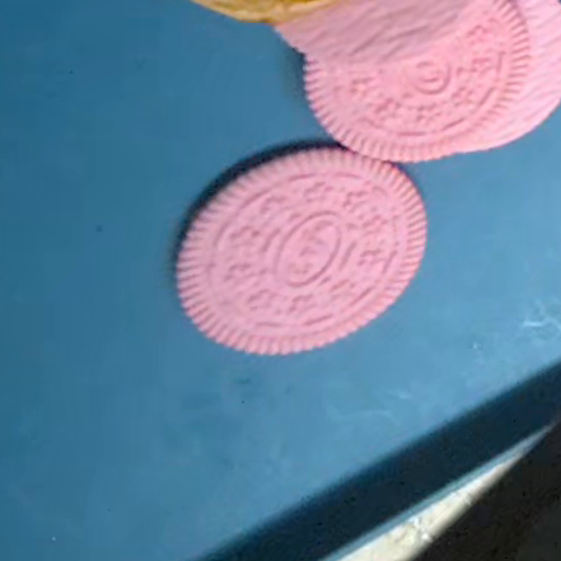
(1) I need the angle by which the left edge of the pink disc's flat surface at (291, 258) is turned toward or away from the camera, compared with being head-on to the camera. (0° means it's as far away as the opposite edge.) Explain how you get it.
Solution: Normal (right, down, forward): x=-0.02, y=0.40, z=-0.92
Result: 1 degree away.
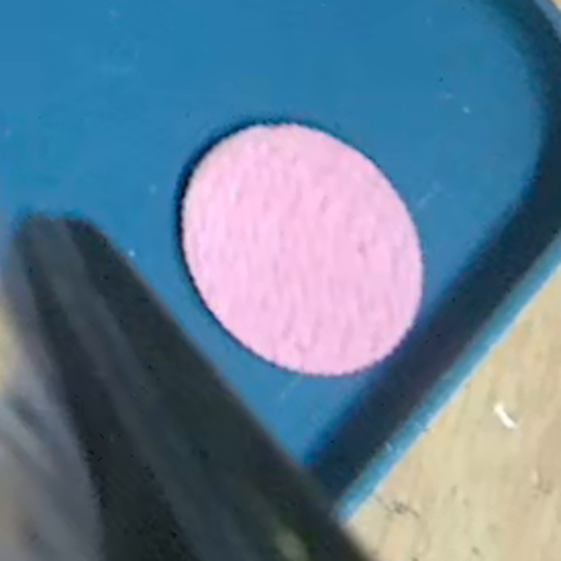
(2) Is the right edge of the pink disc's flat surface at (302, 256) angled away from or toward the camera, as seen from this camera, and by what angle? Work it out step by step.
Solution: Normal (right, down, forward): x=0.08, y=-0.09, z=-0.99
Result: 5 degrees away.
